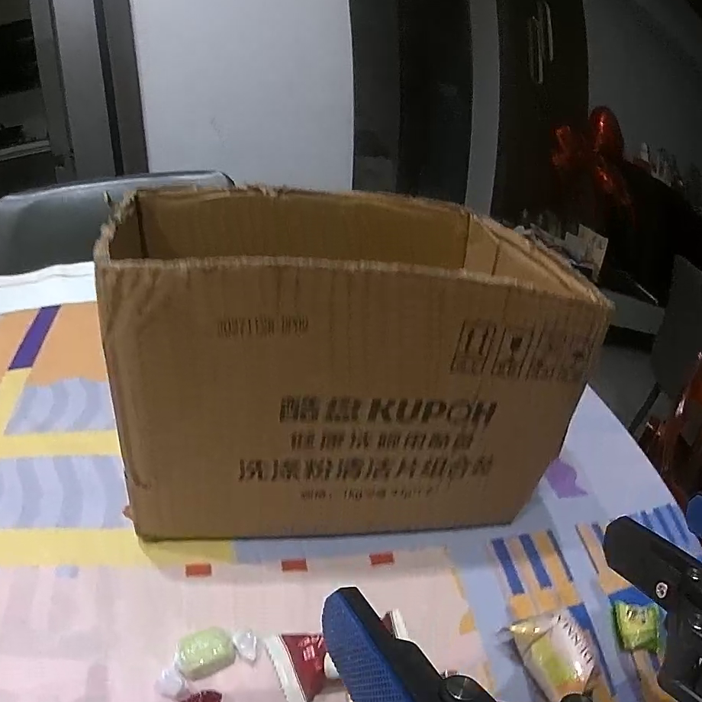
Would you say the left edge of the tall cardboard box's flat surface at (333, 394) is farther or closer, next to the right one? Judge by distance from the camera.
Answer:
closer
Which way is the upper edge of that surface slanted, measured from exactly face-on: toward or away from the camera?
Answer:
toward the camera
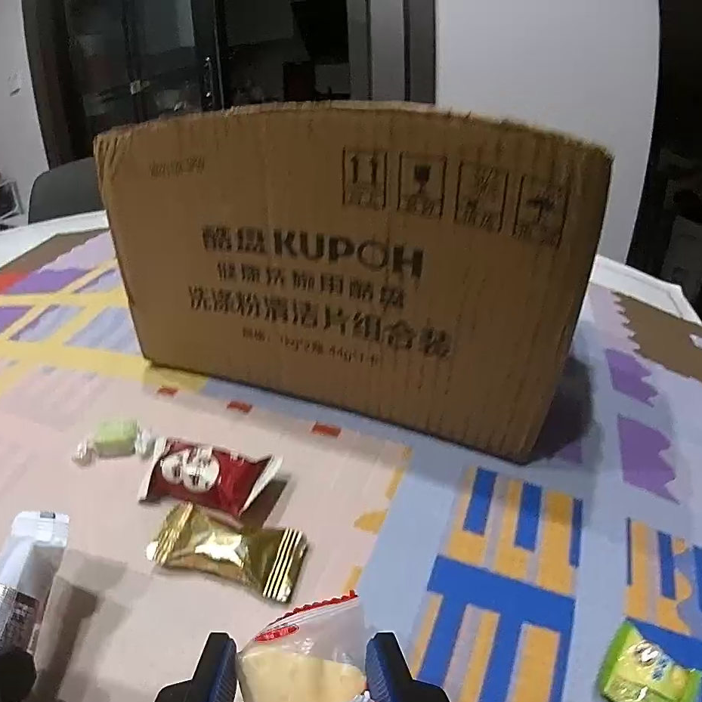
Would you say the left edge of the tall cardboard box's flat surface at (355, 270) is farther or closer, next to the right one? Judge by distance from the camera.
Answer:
farther
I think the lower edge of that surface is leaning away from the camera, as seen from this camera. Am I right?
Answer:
yes
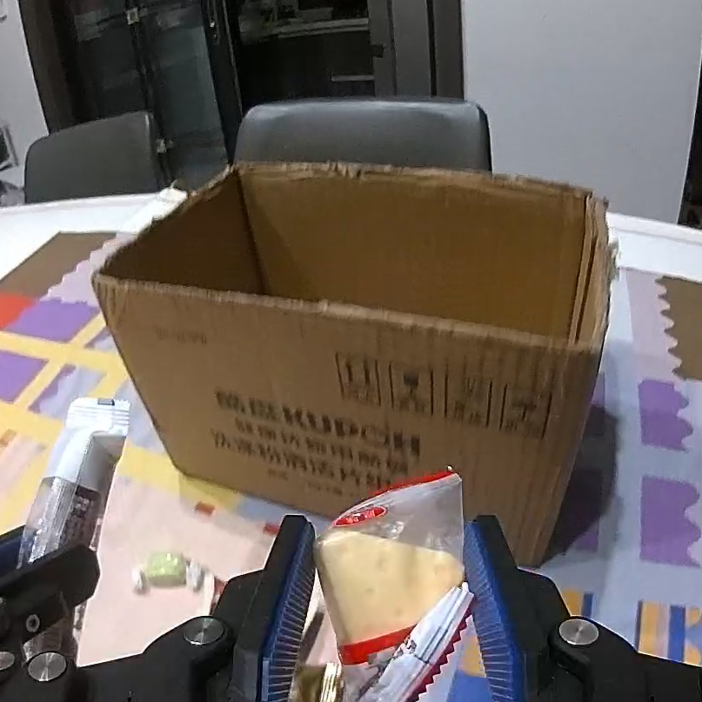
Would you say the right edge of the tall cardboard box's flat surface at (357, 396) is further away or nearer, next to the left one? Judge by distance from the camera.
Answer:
nearer
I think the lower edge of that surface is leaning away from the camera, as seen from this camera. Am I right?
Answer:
yes
